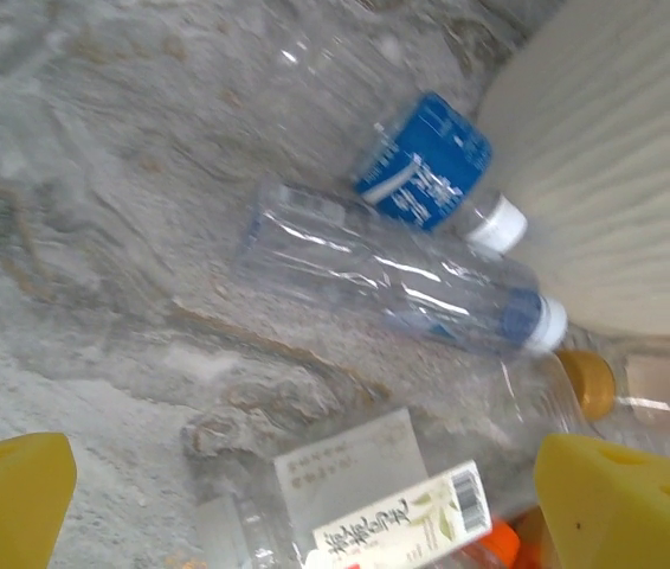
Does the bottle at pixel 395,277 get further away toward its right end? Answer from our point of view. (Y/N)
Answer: Y
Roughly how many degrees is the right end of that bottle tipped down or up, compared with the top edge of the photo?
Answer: Down by 18°
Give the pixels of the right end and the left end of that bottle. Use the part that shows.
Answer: 565,331 and 245,229
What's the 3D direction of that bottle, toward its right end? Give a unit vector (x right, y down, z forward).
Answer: (0.92, 0.28, 0.26)
